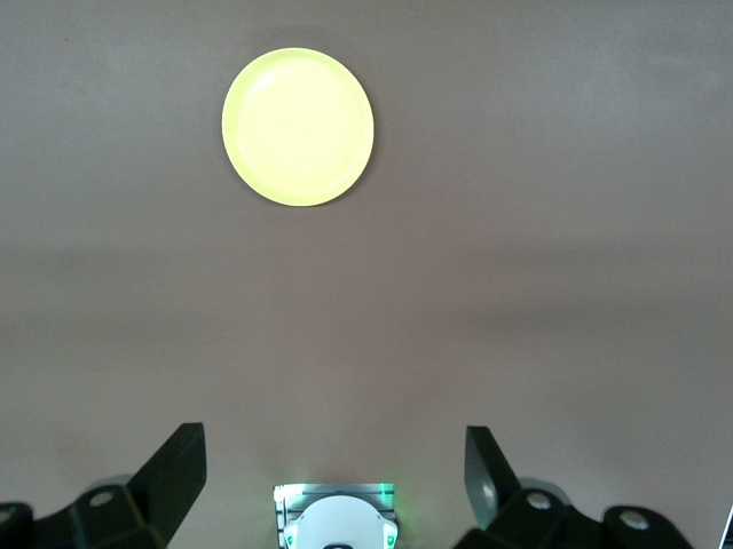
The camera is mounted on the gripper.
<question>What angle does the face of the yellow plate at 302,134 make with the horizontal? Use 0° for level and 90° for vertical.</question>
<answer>0°</answer>
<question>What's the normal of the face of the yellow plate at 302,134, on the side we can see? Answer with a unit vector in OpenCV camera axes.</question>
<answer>(0.00, 0.30, -0.96)</answer>
